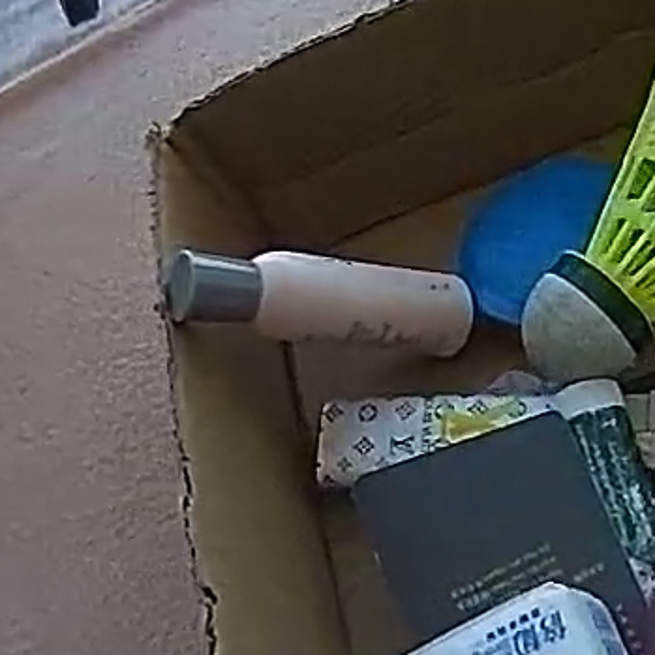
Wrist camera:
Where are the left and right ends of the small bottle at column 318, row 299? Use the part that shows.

column 161, row 283 and column 474, row 317

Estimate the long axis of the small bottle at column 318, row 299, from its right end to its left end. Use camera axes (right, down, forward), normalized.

[-0.91, -0.09, -0.42]

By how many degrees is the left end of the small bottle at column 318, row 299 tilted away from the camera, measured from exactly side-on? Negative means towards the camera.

-24

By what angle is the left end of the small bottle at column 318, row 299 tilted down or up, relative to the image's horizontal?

6° up

